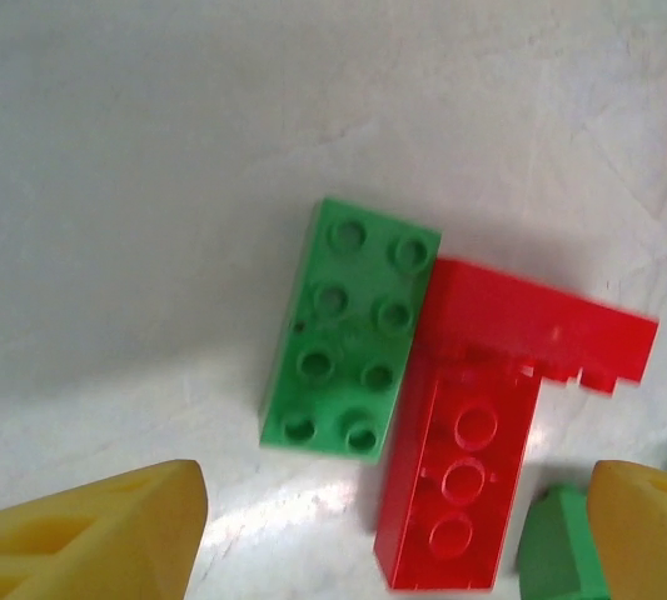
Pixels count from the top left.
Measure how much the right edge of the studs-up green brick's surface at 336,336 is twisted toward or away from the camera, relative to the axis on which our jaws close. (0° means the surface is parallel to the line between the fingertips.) 13° away from the camera
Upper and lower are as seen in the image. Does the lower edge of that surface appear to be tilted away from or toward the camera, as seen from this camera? away from the camera
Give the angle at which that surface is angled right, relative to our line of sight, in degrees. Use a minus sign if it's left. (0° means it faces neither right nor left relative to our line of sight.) 6
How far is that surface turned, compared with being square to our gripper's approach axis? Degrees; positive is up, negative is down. 21
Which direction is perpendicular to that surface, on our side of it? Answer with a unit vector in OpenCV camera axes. (0.10, 0.09, -0.99)
